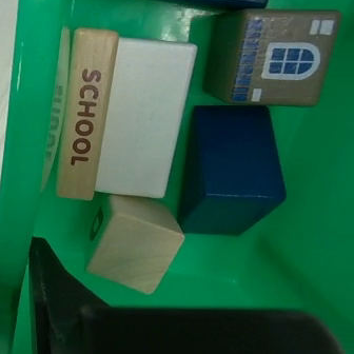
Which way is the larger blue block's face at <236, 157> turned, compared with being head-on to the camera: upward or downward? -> Up.
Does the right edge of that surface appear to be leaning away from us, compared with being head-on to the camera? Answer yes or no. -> Yes.
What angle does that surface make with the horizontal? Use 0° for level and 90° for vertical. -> 37 degrees.
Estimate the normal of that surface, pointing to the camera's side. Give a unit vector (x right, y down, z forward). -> x=0.28, y=-0.32, z=-0.90
